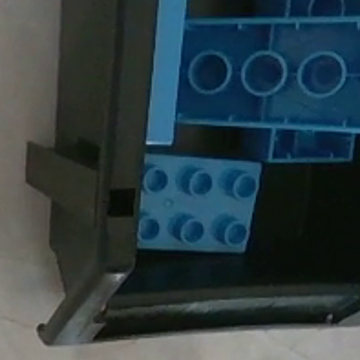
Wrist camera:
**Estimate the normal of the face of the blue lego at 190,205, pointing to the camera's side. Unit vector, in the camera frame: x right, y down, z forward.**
x=0.44, y=0.15, z=-0.88

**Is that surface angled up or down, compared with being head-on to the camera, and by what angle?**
12° down

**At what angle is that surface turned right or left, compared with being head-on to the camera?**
27° right

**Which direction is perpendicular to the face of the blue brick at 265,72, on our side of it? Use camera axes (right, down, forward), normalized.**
x=-0.17, y=0.22, z=-0.96

